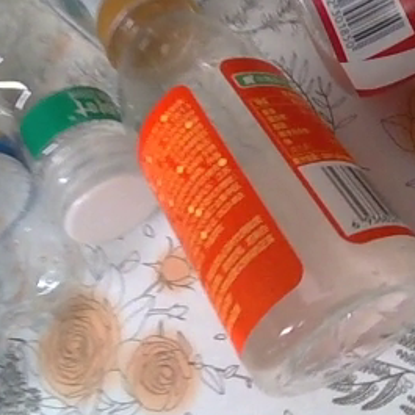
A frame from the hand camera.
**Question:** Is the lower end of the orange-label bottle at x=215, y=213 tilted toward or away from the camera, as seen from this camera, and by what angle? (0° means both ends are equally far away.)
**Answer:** 32 deg toward the camera

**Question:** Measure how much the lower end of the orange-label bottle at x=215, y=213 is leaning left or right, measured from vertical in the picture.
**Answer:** 28 deg right

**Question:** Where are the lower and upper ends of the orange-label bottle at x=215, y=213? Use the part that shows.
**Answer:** x=279, y=330 and x=154, y=98

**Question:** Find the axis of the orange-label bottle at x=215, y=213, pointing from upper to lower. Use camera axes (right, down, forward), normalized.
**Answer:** (0.40, 0.75, -0.52)

